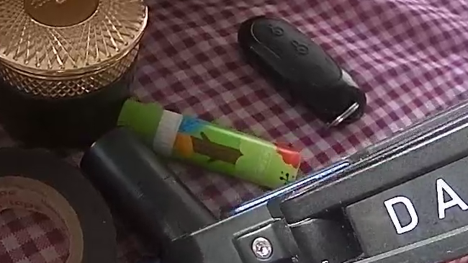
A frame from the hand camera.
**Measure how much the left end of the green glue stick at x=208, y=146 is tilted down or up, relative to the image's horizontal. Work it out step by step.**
Ends: left x=119, y=115; right x=297, y=176
Result: 19° up

